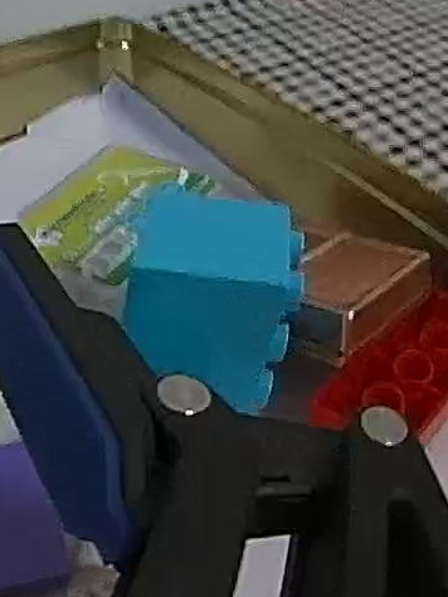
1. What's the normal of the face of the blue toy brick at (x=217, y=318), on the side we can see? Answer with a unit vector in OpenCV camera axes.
x=0.03, y=0.60, z=-0.80
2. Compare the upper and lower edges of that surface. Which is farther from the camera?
The lower edge
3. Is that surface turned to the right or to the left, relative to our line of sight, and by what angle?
To the right by 2°
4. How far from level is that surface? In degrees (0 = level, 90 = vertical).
84°
